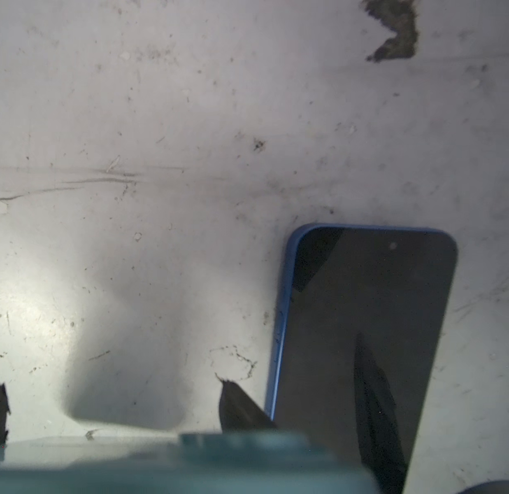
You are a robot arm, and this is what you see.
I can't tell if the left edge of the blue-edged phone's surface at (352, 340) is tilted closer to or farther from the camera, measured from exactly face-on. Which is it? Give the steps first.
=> Normal (right, down, forward): [0.36, 0.19, -0.91]
Result: closer
